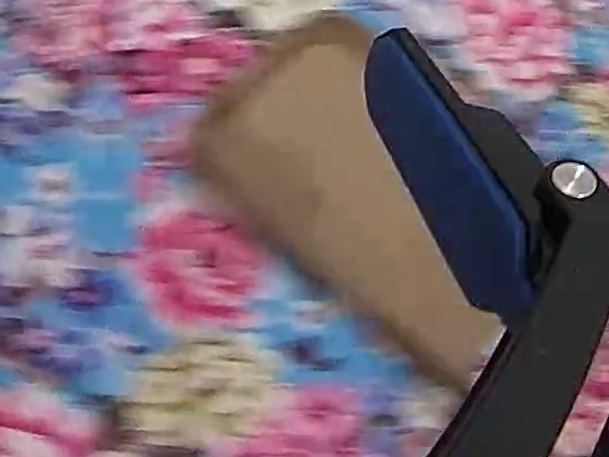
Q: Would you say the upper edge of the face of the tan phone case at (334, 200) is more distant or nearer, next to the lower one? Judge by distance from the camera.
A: more distant
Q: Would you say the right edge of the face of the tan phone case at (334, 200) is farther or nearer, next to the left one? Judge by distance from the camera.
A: farther
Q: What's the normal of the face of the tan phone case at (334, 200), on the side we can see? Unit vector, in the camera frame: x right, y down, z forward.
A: x=0.35, y=-0.31, z=-0.88
